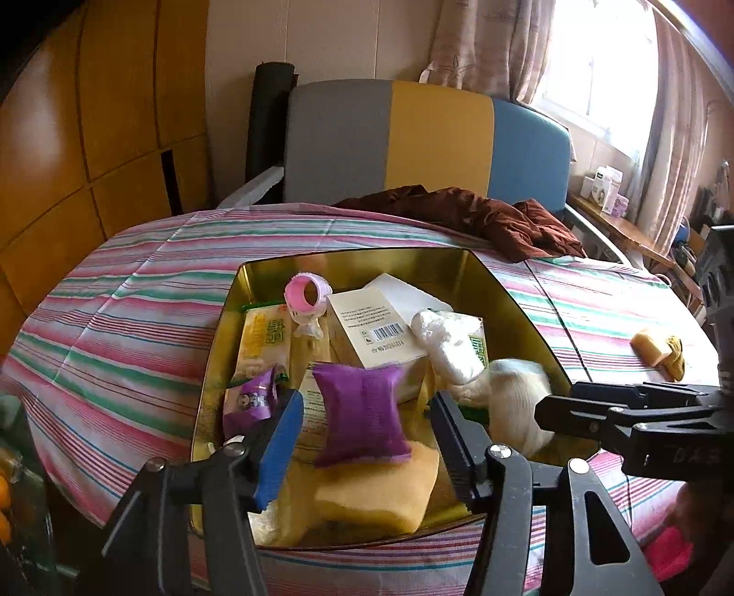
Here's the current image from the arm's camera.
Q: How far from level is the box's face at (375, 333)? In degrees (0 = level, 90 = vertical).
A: 4°
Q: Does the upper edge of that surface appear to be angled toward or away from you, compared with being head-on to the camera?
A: Away
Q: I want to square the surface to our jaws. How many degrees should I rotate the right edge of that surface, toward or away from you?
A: Turn it 2° toward me
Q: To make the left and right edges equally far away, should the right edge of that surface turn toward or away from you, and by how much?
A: Turn it 6° toward me
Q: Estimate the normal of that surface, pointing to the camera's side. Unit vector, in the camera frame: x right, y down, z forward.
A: (0.05, -0.82, -0.57)
